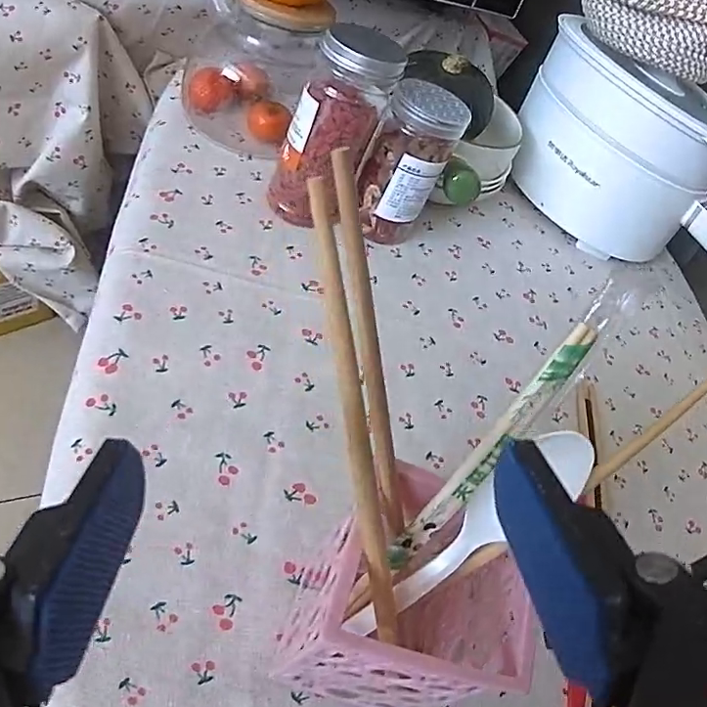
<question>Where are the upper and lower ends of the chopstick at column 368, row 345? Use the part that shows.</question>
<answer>column 338, row 148 and column 395, row 541</answer>
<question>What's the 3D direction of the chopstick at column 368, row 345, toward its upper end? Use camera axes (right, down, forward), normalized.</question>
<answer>[-0.14, -0.89, -0.42]</answer>
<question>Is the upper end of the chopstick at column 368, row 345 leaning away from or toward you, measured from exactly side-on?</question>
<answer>Toward.</answer>
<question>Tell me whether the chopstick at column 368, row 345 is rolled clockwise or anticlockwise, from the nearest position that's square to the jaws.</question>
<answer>Anticlockwise.</answer>
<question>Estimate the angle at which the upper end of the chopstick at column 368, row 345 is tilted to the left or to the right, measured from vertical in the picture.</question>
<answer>Left by 8 degrees.</answer>
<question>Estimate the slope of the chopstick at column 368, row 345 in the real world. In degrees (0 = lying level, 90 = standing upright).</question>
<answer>53 degrees.</answer>
